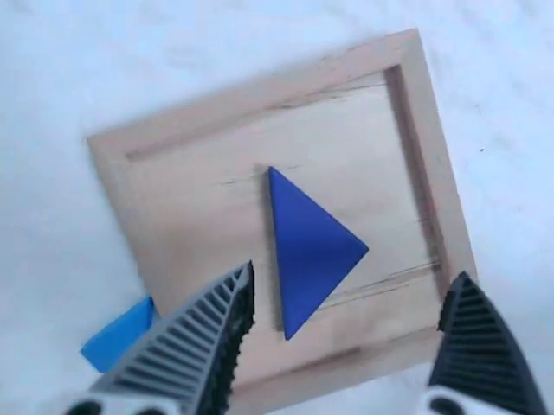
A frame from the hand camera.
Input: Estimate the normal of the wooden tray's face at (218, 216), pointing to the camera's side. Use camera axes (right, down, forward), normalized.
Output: [0.05, 0.16, -0.99]
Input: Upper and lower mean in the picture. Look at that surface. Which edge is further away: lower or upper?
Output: Lower
